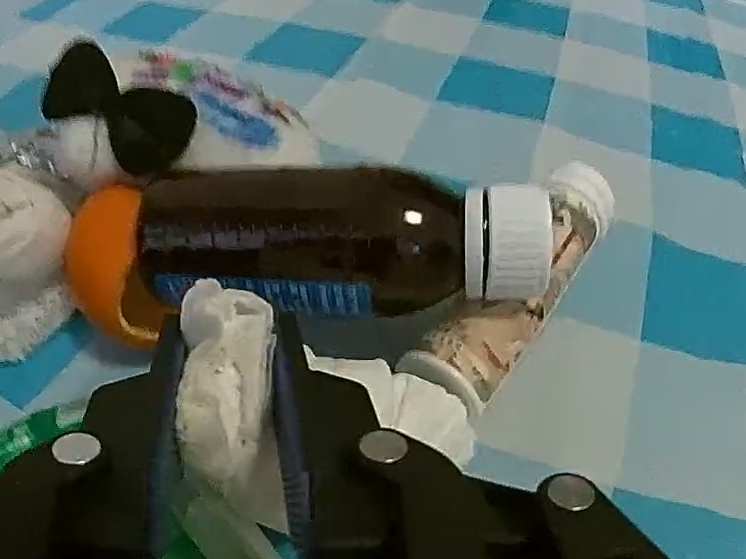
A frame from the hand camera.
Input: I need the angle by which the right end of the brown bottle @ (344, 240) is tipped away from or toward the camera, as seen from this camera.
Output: Toward the camera by 6 degrees
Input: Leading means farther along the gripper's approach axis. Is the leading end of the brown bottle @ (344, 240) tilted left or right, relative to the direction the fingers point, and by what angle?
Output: Left by 72 degrees
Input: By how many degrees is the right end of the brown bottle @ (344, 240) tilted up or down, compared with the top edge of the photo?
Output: Down by 6 degrees
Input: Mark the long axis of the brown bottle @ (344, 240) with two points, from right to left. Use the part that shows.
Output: (550, 259) and (138, 217)
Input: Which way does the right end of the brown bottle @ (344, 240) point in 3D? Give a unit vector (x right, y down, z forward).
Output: [0.99, 0.11, -0.04]
